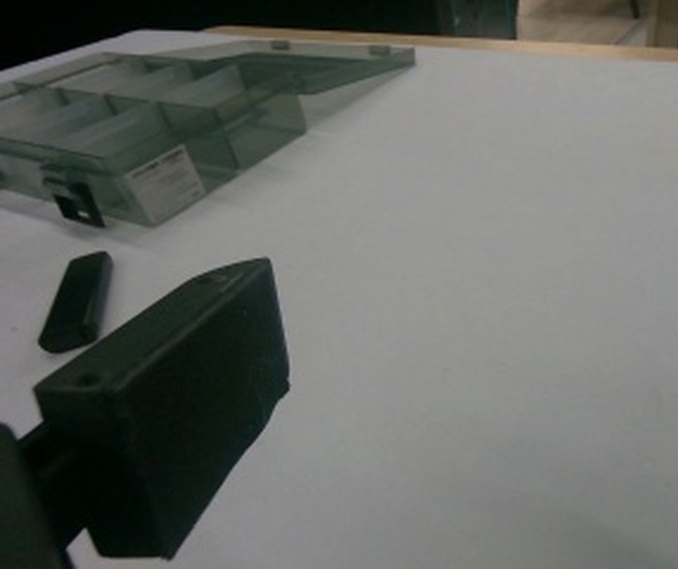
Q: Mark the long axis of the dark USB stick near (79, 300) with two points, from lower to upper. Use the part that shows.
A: (61, 352) and (97, 250)
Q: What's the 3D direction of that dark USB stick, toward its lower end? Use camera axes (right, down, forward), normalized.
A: x=0.15, y=0.57, z=-0.81
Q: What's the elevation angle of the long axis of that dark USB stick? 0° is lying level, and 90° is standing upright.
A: 0 degrees
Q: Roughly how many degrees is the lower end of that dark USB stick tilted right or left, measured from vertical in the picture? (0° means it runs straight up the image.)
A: 19 degrees left
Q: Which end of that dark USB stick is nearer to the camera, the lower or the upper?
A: lower
